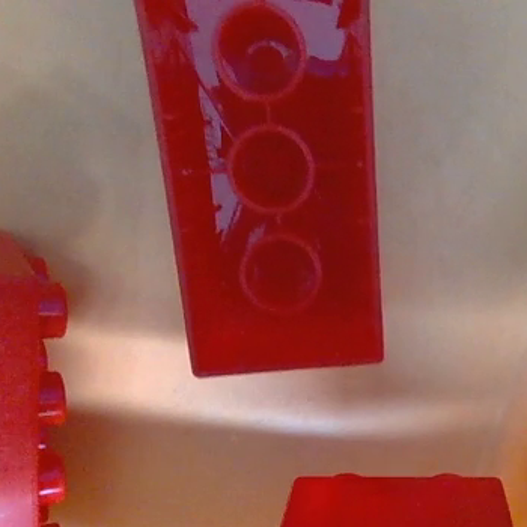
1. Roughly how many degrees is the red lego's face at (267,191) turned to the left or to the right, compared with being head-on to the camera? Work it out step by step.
Normal (right, down, forward): x=-0.04, y=0.20, z=-0.98
Result: 2 degrees left
